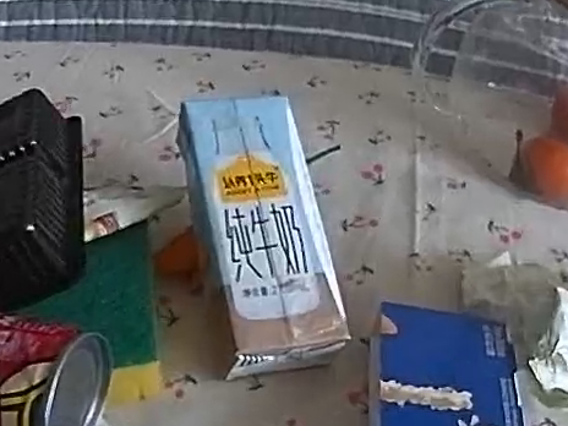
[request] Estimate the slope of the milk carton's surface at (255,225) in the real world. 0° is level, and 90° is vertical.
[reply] 22°
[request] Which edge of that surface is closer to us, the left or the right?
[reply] The left edge
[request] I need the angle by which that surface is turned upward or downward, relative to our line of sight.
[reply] 28° upward
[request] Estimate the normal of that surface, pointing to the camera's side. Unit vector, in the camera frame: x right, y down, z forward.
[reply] (0.18, -0.47, -0.86)
